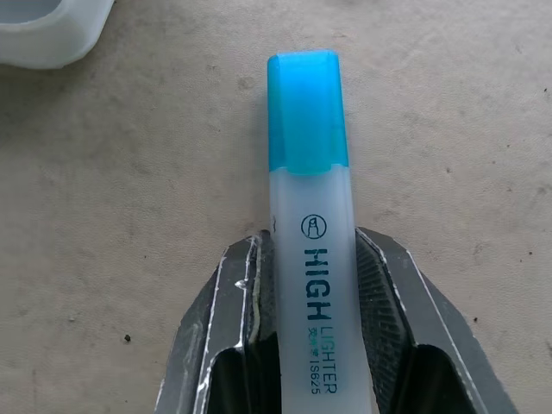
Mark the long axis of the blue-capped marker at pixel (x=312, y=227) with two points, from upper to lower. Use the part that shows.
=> (x=300, y=52) and (x=325, y=413)
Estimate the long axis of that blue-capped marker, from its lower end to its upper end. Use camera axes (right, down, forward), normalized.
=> [-0.05, -0.99, 0.14]
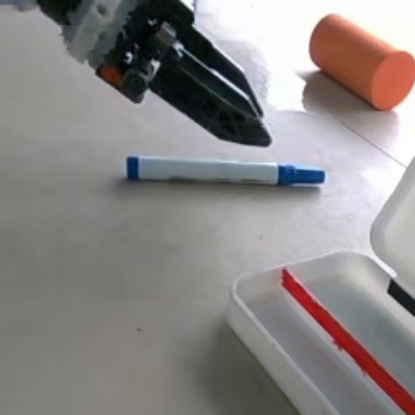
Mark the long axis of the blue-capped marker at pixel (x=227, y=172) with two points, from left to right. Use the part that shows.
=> (x=127, y=166) and (x=325, y=177)
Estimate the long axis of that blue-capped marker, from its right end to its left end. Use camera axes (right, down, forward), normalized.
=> [-0.99, -0.03, -0.16]
